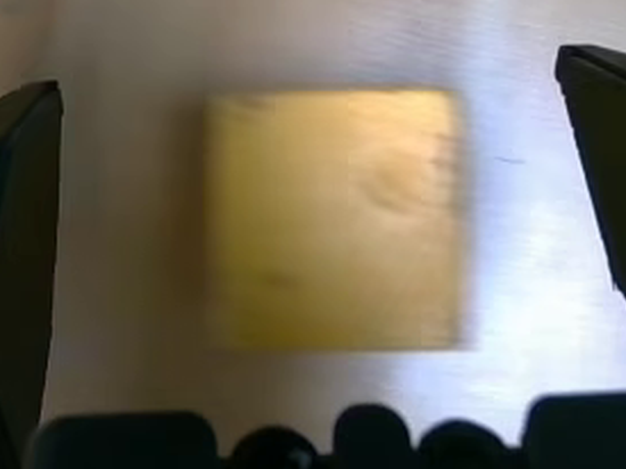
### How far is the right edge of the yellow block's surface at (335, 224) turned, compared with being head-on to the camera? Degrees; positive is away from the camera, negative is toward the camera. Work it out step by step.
Normal (right, down, forward): (0.02, 0.11, -0.99)
Result: 2

